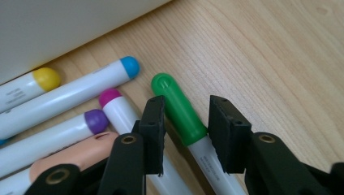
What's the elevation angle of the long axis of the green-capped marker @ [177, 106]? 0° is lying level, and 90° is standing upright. 2 deg
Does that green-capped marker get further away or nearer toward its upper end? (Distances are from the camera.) further away
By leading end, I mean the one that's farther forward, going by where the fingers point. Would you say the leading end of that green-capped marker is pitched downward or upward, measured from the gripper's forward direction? upward
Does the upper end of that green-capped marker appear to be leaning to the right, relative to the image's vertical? no
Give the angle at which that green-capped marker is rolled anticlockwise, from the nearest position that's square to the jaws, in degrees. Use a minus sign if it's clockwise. 34
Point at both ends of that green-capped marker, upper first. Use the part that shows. [158, 73] and [197, 140]
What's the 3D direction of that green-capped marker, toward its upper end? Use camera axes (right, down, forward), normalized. x=-0.50, y=-0.84, z=0.20
